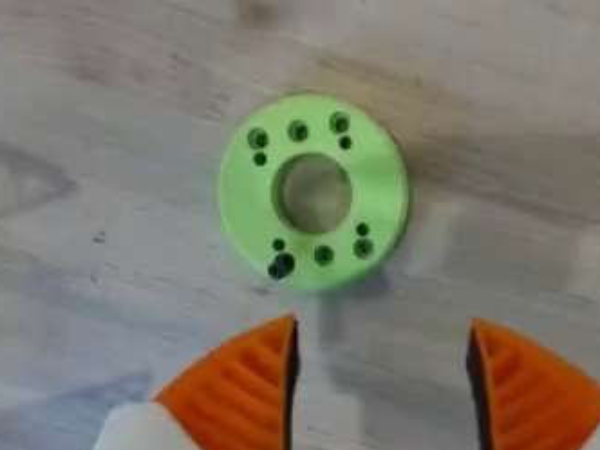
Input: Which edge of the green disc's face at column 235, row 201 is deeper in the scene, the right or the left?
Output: Left
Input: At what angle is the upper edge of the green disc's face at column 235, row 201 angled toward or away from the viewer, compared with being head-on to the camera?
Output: 2° toward
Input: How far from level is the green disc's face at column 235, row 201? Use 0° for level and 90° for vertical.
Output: 1°
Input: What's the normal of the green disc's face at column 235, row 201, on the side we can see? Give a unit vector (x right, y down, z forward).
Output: [-0.18, 0.07, -0.98]
